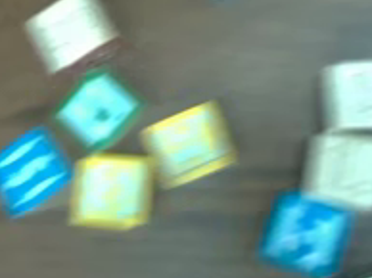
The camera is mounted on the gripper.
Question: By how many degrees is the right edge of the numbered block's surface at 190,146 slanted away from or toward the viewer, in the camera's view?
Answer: 11 deg toward.

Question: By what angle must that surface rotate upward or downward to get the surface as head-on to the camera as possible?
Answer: 0 deg.

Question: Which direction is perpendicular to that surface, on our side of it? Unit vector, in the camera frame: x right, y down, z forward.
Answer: (-0.21, -0.01, -0.98)

